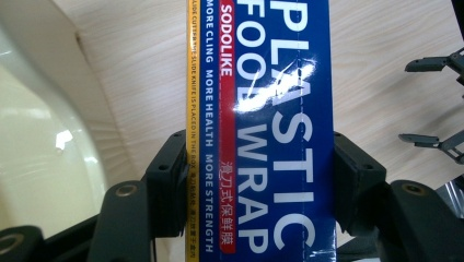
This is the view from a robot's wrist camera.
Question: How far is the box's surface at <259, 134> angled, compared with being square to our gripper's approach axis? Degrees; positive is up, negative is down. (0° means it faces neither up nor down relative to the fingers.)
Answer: 23

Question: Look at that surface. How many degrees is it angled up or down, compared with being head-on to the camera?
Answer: Up by 4°

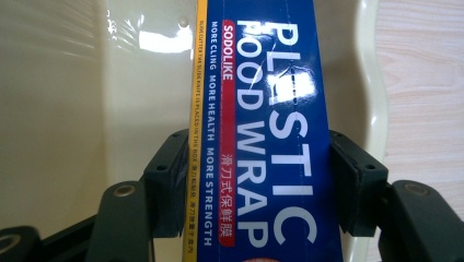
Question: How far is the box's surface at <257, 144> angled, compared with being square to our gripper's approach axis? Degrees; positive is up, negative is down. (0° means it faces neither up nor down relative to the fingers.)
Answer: 30

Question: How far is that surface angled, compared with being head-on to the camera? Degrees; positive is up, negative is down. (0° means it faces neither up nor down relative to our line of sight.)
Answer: 10

